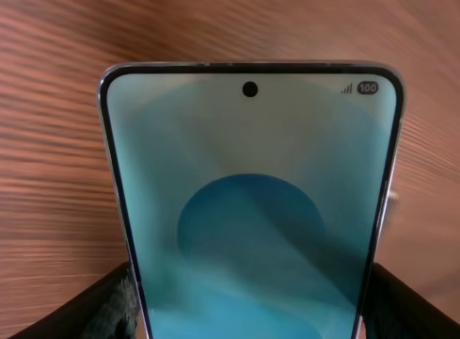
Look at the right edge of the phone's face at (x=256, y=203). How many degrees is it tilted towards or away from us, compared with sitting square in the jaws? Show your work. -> Normal (right, down, forward): (-0.08, 0.38, -0.92)
Line between the fingertips: (1.00, 0.01, -0.08)
Result: 0 degrees
